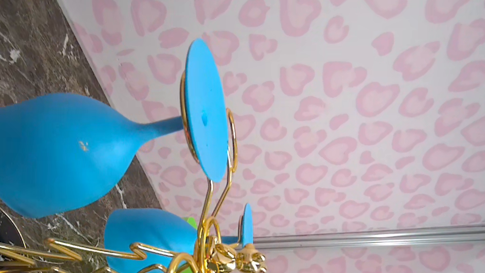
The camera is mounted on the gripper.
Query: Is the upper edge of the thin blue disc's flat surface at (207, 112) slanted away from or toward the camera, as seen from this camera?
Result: Away
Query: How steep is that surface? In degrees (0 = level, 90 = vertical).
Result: 6 degrees
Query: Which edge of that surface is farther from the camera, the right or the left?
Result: Right
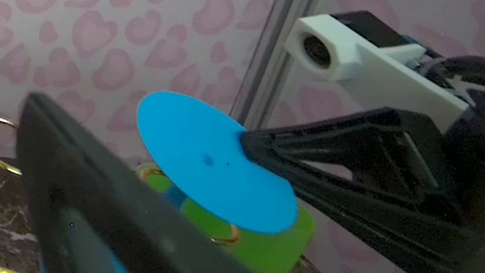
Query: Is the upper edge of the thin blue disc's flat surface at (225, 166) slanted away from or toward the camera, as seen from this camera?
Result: Away
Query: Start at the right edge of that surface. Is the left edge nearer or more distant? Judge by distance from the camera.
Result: Nearer
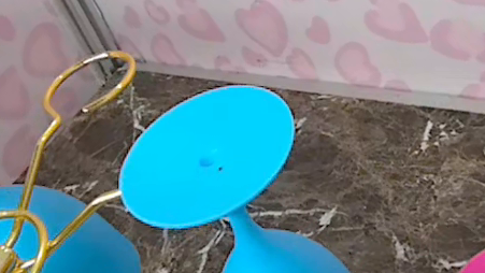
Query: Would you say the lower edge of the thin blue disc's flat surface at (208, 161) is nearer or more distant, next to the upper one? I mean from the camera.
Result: Nearer
